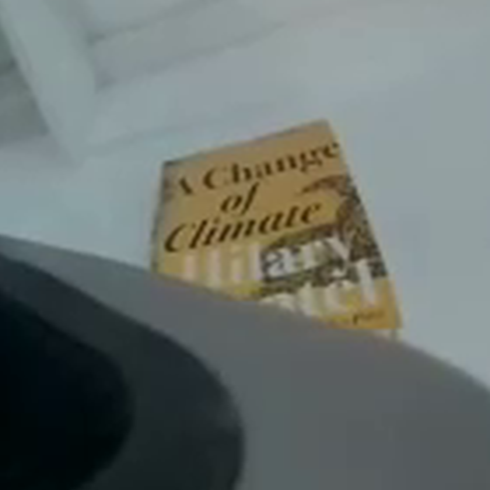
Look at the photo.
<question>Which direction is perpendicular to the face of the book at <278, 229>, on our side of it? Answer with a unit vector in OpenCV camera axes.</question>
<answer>(-0.22, -0.73, -0.65)</answer>
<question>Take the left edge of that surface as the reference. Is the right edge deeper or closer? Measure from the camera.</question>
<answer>Closer</answer>
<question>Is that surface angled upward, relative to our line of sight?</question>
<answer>Yes</answer>
